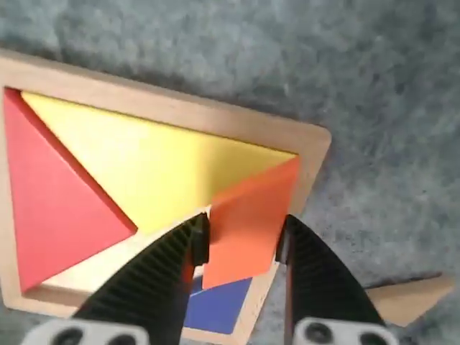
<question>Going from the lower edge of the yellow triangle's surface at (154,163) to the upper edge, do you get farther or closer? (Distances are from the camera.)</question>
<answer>Closer</answer>
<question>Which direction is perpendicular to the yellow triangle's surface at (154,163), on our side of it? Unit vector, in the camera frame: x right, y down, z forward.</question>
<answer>[-0.06, 0.50, -0.86]</answer>
